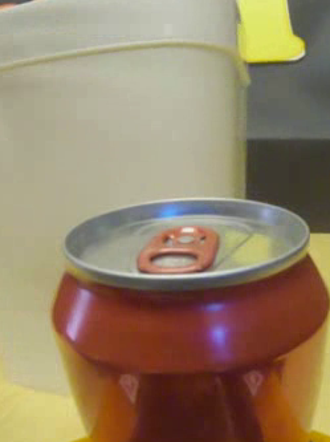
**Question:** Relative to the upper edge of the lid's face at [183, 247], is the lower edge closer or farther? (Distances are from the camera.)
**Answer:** Closer

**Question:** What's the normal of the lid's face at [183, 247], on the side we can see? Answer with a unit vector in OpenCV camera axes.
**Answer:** [-0.08, -0.94, -0.32]

